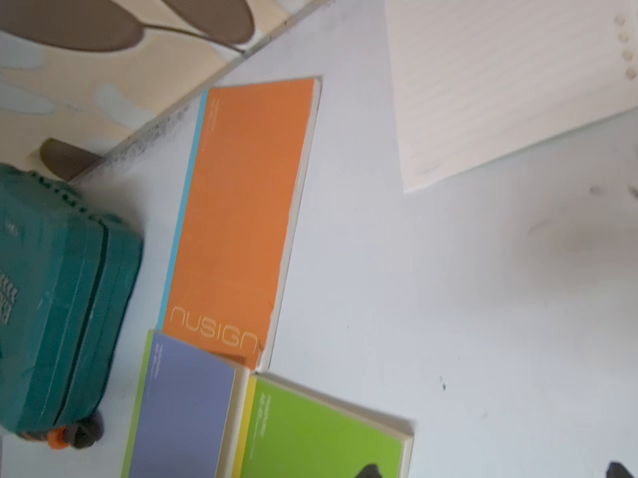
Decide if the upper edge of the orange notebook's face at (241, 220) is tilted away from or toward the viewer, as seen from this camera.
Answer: Away from the viewer.
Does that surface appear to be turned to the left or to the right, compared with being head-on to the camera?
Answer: To the left.
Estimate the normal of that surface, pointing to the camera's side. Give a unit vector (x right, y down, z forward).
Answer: (-0.73, -0.23, -0.64)
